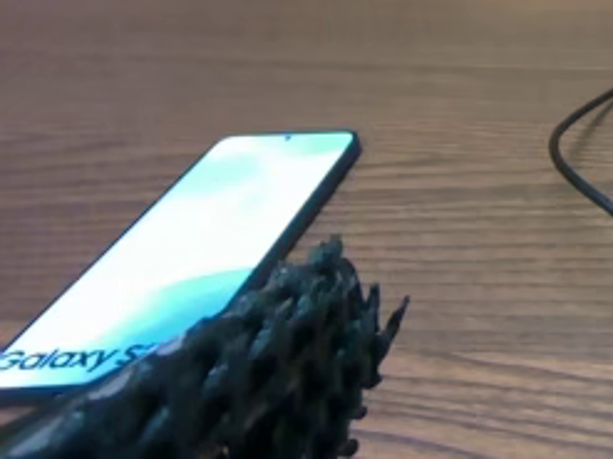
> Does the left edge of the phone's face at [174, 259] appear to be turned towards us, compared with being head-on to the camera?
No
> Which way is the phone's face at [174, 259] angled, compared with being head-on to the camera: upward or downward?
Up
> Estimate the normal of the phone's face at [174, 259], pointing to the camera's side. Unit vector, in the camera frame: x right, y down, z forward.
[-0.30, -0.77, -0.56]
